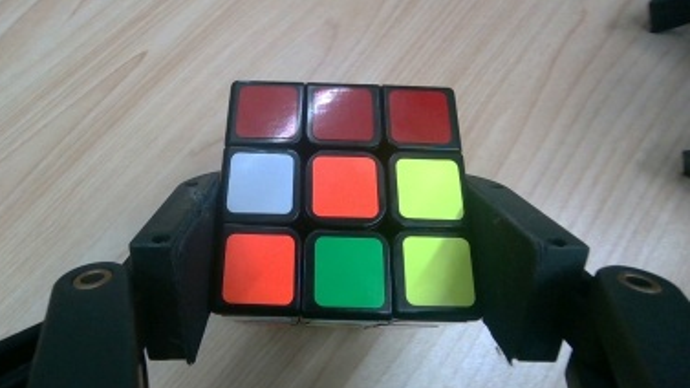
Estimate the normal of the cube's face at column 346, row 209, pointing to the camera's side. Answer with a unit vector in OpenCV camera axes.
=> [0.11, -0.34, -0.94]
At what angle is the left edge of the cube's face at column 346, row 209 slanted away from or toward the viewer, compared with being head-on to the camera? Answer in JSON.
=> {"direction": "toward", "degrees": 7}
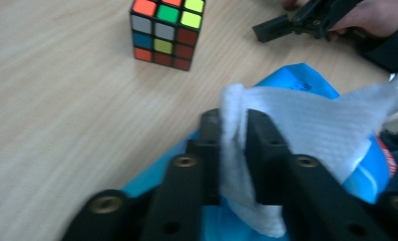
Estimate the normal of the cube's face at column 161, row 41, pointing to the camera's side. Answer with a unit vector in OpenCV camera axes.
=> [-0.13, 0.90, -0.42]
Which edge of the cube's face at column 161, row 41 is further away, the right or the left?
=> the left edge
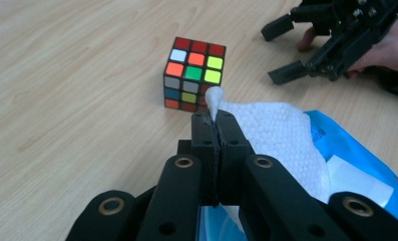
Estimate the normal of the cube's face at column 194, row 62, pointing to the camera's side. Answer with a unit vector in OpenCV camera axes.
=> [0.10, -0.48, -0.87]
